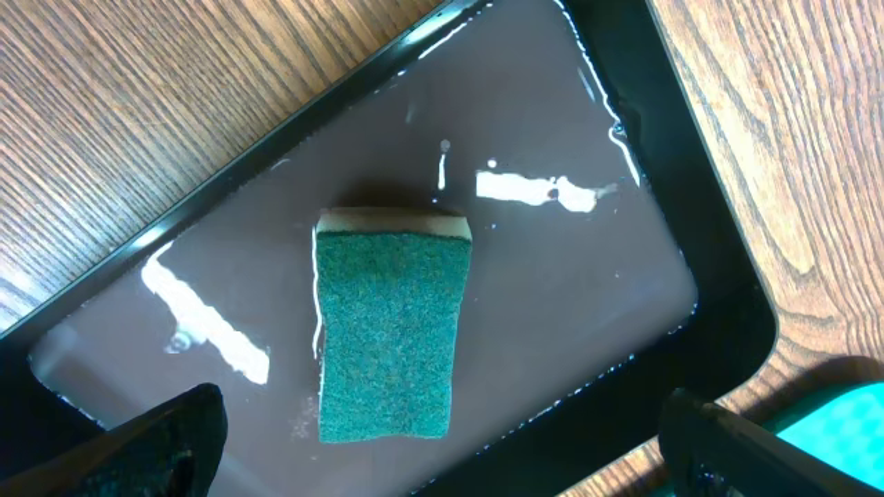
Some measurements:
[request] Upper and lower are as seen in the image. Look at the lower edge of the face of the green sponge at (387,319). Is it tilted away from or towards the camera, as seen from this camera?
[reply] away
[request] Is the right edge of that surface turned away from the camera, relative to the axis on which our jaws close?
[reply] yep
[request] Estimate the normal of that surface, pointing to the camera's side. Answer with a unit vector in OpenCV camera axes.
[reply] (0.14, 0.32, -0.94)
